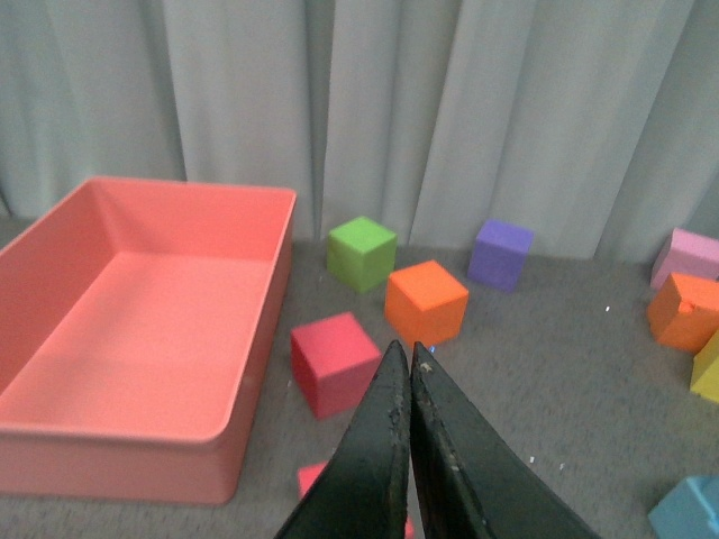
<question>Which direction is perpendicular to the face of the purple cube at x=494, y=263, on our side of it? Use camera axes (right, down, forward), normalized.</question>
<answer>[-0.49, 0.48, -0.73]</answer>
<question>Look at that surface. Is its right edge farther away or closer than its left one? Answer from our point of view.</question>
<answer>closer</answer>
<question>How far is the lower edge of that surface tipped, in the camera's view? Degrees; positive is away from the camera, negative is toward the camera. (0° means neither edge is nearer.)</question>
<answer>29</answer>
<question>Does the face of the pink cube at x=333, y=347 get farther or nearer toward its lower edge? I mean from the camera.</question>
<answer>nearer</answer>
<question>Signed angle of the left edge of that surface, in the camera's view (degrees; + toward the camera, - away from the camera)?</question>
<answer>2</answer>
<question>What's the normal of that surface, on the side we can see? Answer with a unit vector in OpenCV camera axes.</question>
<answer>[0.06, -0.82, -0.56]</answer>
